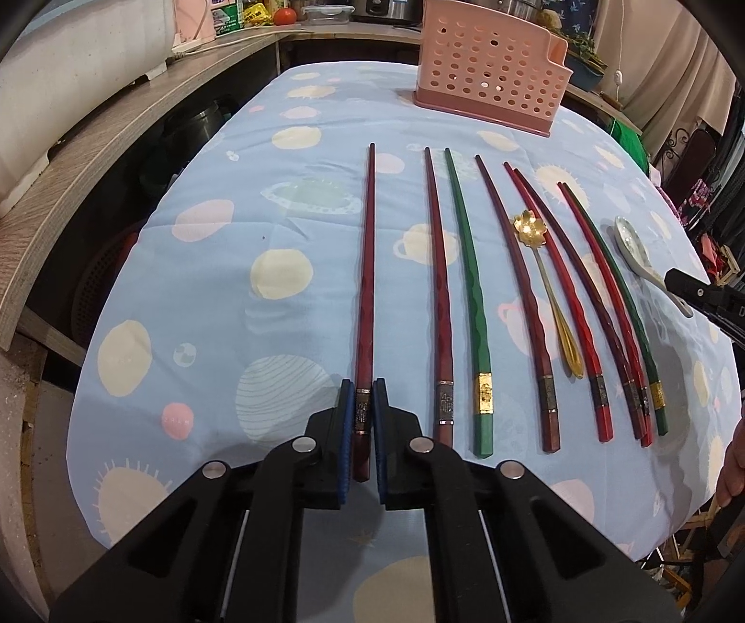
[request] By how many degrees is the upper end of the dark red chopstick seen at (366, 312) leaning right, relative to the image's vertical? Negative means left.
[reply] 2
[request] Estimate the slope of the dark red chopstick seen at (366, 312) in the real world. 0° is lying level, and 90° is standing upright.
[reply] 1 degree
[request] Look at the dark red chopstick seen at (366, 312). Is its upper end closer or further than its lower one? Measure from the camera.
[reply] further
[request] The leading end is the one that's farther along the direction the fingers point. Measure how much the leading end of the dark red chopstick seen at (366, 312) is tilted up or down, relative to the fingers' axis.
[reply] up by 45 degrees
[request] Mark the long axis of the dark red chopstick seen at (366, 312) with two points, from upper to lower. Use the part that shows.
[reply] (371, 143) and (360, 481)
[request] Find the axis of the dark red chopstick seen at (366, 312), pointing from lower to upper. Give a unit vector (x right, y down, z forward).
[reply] x=0.02, y=-0.87, z=0.49
